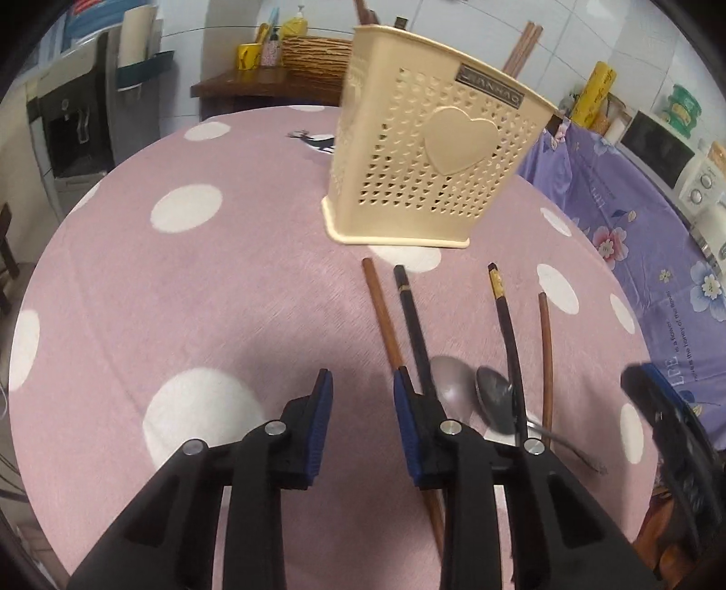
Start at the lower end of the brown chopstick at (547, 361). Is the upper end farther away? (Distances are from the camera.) yes
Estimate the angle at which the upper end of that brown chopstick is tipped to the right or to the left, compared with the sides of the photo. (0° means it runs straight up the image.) 2° to the left
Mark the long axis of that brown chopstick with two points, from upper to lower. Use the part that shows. (541, 292) and (546, 430)
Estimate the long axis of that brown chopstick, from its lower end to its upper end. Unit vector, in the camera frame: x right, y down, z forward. (0.34, -0.70, 0.63)
